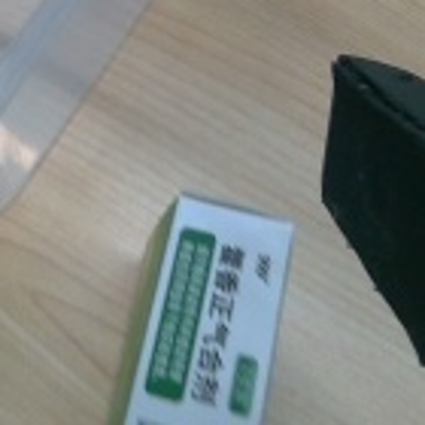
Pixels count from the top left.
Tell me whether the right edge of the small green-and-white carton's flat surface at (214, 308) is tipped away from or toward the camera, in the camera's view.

away

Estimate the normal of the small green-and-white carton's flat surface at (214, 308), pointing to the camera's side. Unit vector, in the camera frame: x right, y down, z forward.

x=0.16, y=-0.23, z=-0.96

